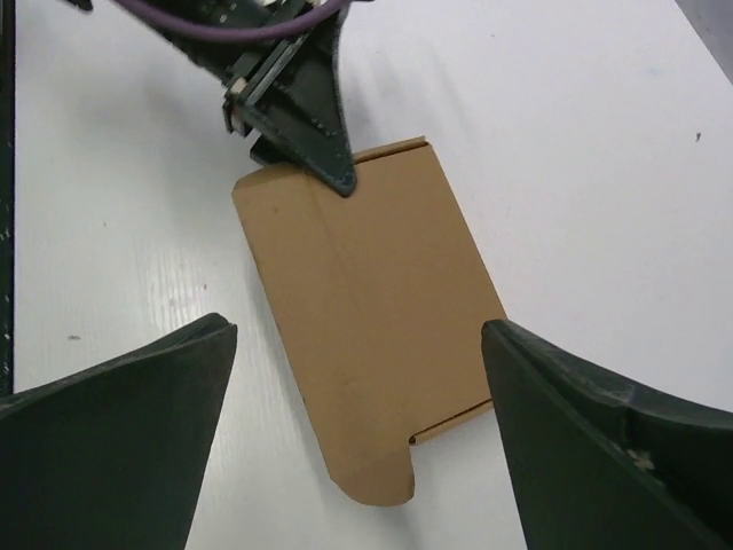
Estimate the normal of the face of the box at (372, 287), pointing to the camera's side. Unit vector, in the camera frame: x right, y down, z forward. [0.20, -0.25, -0.95]
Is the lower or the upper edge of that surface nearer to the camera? the lower edge
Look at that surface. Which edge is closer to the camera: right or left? the left edge
